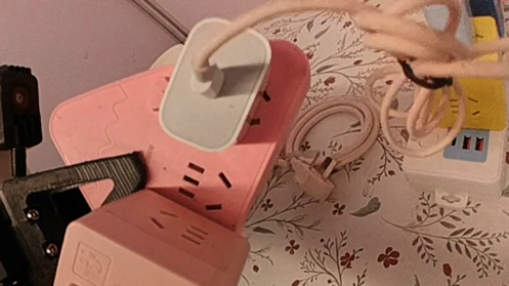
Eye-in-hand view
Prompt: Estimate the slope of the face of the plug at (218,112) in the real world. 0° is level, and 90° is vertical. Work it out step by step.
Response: Normal (right, down, forward): (-0.03, 0.07, -1.00)
Up: (-0.58, -0.57, -0.58)
Result: 56°.

